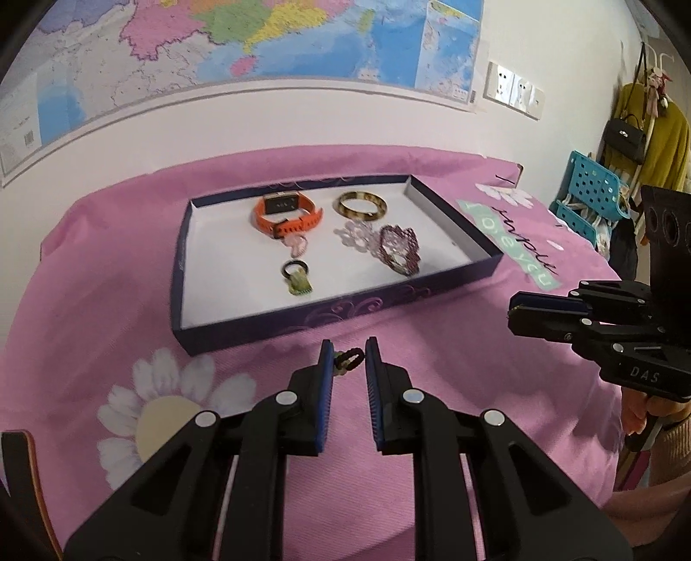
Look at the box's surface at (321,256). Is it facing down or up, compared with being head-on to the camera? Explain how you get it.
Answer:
Normal (right, down, forward): x=0.11, y=-0.69, z=-0.71
Result: up
